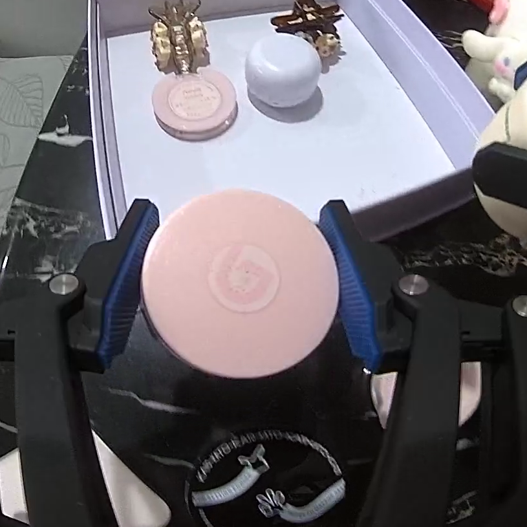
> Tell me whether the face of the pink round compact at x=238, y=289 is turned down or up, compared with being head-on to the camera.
Up.
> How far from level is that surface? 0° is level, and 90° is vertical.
8°.
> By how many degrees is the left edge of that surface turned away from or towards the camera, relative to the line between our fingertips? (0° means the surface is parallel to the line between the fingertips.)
10° towards.
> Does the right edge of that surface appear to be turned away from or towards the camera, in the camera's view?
Away.
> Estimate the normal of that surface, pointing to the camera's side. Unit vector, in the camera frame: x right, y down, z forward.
[0.23, -0.23, -0.95]
